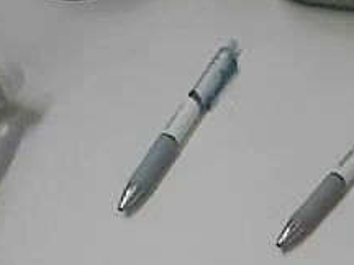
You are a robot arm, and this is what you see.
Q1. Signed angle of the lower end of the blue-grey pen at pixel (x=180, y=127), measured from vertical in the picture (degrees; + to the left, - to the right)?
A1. 35

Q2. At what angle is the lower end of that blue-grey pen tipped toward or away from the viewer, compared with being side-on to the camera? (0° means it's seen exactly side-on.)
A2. Toward the viewer by 36 deg

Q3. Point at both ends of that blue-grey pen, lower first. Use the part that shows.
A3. (x=122, y=212) and (x=238, y=43)

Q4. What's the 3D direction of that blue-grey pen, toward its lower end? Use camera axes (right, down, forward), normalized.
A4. (-0.46, 0.68, -0.57)

